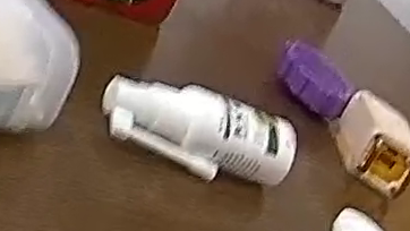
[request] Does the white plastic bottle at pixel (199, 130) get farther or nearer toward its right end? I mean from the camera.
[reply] farther
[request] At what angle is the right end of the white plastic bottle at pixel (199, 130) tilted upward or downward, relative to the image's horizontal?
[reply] 17 deg down
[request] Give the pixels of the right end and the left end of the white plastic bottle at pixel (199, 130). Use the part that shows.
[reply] (294, 160) and (102, 102)
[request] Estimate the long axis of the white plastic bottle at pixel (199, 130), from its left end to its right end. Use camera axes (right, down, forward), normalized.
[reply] [0.86, 0.22, 0.46]
